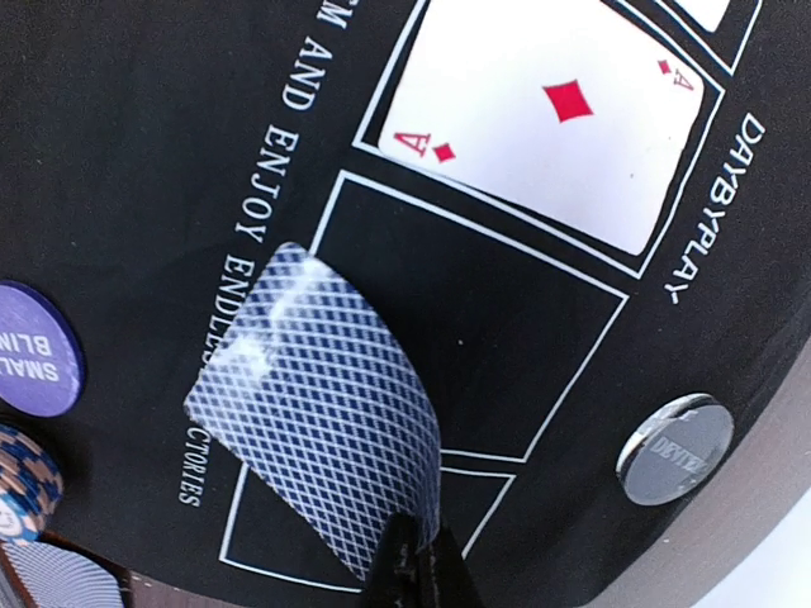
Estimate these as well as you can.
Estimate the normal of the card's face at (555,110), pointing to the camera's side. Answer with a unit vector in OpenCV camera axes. [0.16, 0.42, -0.89]
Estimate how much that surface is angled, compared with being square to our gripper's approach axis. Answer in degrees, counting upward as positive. -2
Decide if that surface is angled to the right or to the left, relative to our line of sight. to the right
